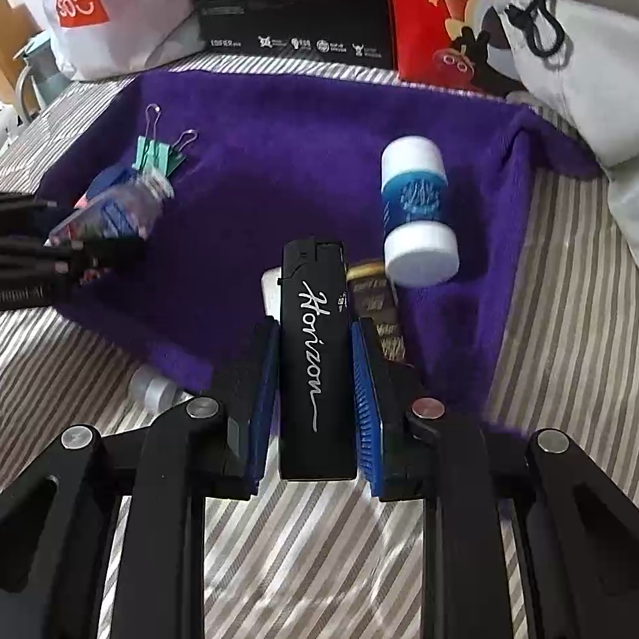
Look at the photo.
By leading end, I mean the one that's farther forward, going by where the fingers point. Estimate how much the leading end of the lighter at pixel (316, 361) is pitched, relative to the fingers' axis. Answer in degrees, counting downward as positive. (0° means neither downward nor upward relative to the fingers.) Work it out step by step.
Ends: upper (312, 238); lower (319, 482)
Axis, lower to upper (right, down, forward): x=-0.03, y=-0.93, z=0.38
Fingers: x=-0.01, y=-0.47, z=0.88
Result: -40
